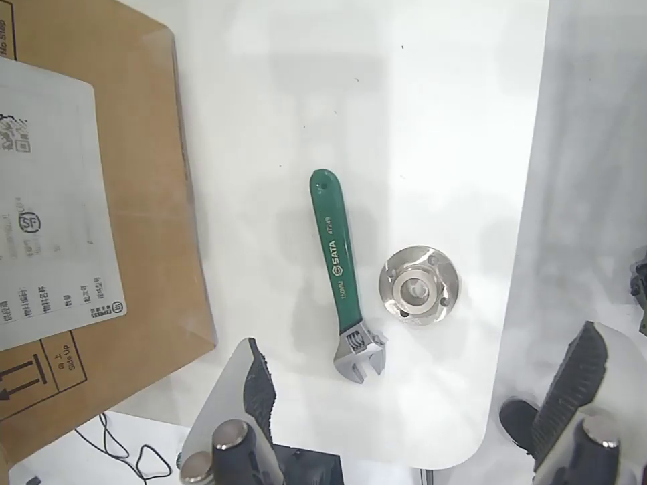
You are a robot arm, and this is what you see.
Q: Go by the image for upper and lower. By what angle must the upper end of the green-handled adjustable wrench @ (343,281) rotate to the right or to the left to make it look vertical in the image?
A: turn it 11 degrees to the right
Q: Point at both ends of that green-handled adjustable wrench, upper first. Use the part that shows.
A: (321,169) and (364,382)
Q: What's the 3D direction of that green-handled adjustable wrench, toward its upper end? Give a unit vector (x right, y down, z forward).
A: [-0.18, -0.98, -0.01]
